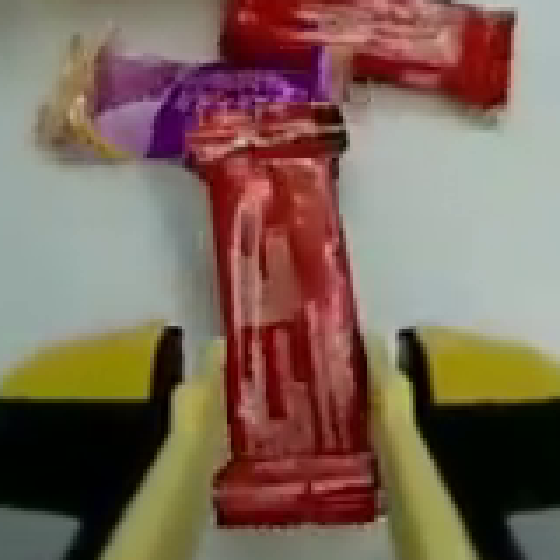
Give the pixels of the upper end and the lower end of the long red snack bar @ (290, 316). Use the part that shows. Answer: (271, 101) and (312, 528)
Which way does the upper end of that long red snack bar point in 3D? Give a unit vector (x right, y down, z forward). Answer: x=-0.08, y=-0.91, z=0.41
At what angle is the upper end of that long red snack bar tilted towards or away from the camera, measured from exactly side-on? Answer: away from the camera by 23 degrees
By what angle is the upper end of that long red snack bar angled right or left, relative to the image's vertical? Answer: left by 5 degrees
